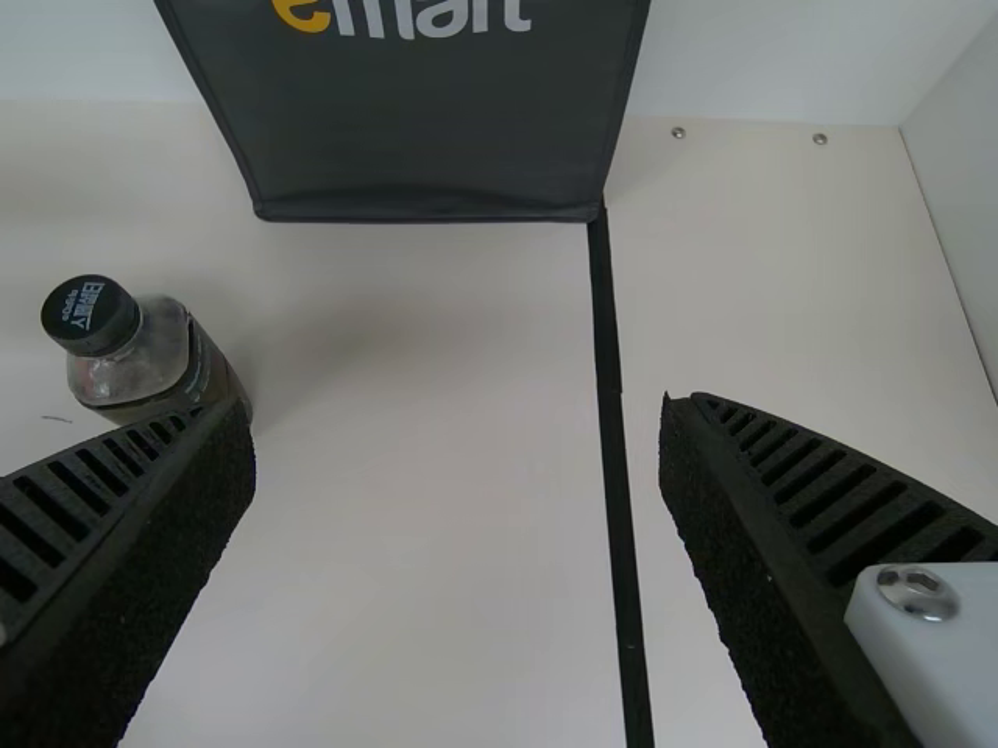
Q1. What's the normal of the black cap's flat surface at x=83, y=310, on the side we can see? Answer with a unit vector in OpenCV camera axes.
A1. x=0.05, y=-0.40, z=-0.91

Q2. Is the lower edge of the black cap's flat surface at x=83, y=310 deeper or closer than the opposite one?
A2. Closer.

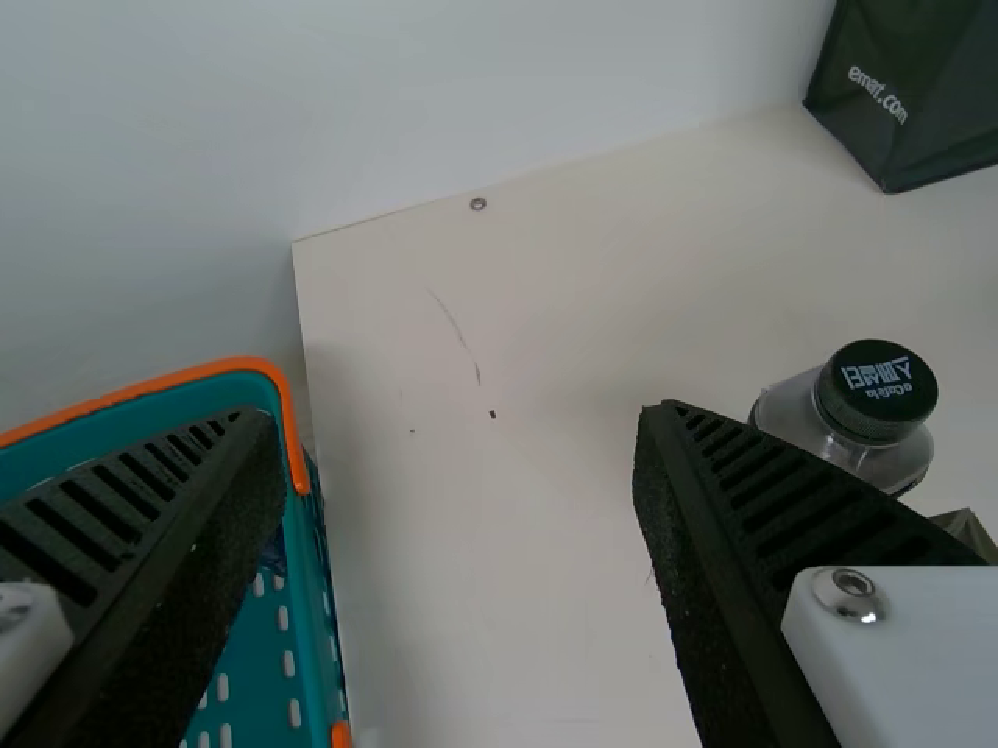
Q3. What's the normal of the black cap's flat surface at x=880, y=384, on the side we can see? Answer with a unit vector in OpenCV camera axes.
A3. x=-0.14, y=-0.50, z=-0.86

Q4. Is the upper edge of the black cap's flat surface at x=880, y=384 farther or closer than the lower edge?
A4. Farther.

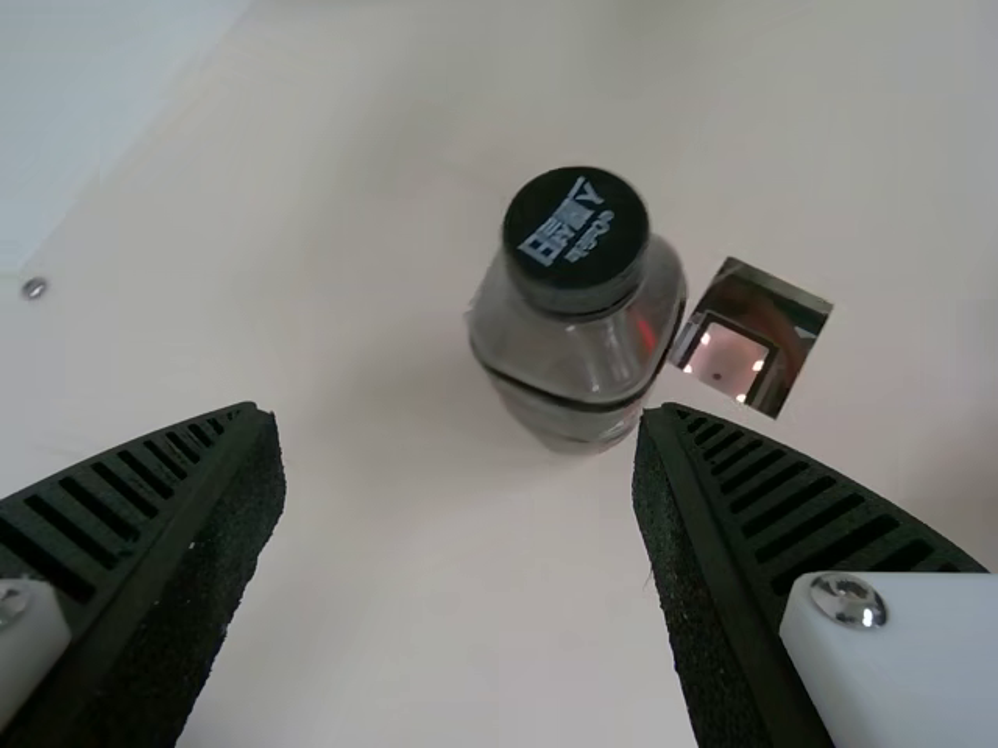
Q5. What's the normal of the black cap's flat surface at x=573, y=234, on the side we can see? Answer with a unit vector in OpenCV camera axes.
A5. x=-0.12, y=-0.26, z=-0.96

